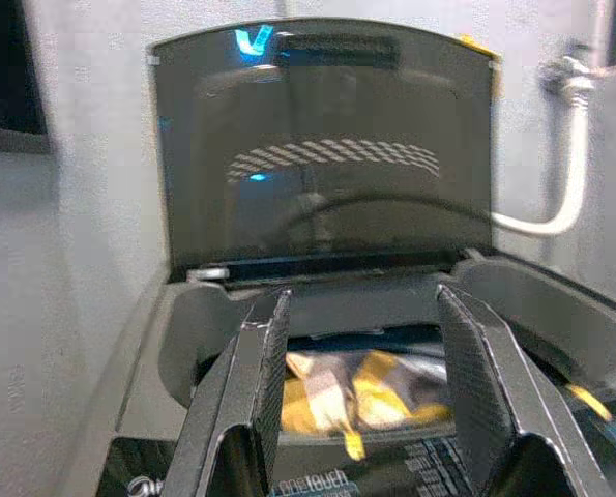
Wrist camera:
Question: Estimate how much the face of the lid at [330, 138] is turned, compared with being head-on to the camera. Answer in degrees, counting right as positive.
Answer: 16

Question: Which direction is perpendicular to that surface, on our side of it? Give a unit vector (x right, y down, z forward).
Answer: (0.22, 0.26, -0.94)

